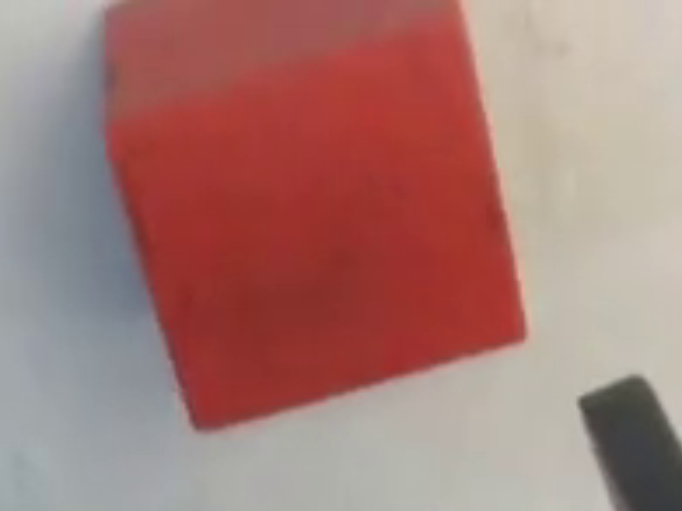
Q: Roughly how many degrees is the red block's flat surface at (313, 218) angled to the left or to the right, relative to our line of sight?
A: right by 4°
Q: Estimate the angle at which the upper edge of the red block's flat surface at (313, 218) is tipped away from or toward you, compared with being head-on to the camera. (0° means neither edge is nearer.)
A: toward by 24°
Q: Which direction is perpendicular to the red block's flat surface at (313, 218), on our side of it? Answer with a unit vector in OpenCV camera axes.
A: (0.08, 0.43, -0.90)
